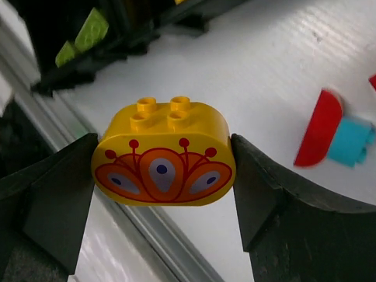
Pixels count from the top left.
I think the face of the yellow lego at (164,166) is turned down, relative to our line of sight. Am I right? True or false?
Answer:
true
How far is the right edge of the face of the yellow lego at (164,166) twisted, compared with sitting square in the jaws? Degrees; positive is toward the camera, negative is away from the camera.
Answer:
4
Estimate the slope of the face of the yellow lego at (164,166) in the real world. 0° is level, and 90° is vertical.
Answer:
34 deg
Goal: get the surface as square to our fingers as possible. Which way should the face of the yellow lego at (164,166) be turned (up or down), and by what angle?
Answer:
turn it 21 deg down
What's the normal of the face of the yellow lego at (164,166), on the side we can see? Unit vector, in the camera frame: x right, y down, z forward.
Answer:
[-0.05, 0.59, -0.81]
